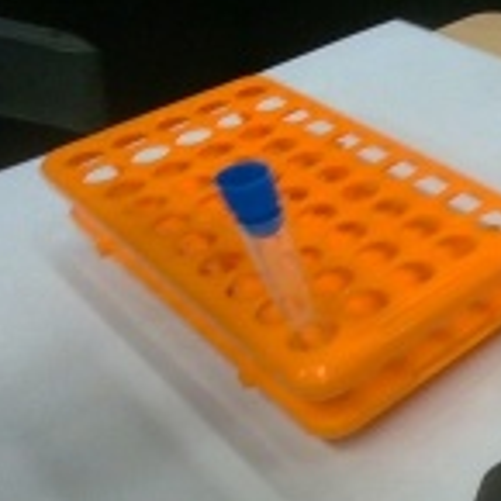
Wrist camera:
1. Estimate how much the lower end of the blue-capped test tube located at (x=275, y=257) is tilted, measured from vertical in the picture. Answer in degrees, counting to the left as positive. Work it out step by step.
Ends: lower (x=312, y=346); upper (x=237, y=162)
Result: -22
